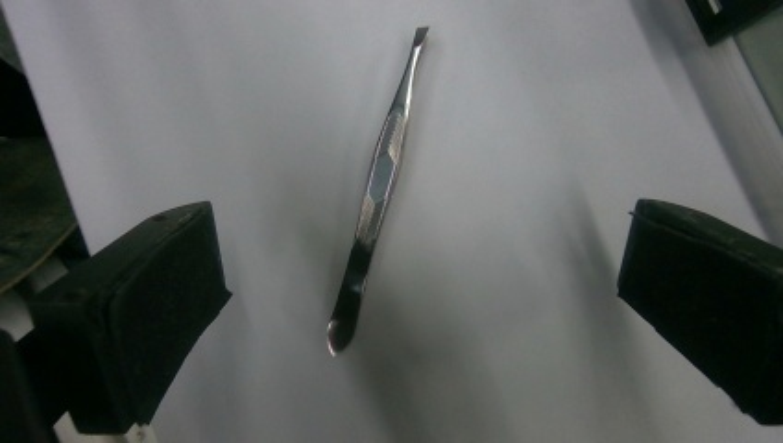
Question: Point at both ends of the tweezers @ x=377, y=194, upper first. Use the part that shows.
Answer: x=422, y=27 and x=334, y=355

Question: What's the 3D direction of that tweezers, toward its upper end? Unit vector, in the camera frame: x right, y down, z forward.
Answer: [0.25, -0.97, 0.04]

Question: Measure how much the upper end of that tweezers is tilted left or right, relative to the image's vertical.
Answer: 15 degrees right

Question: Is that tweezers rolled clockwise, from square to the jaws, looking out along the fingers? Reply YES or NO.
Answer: YES

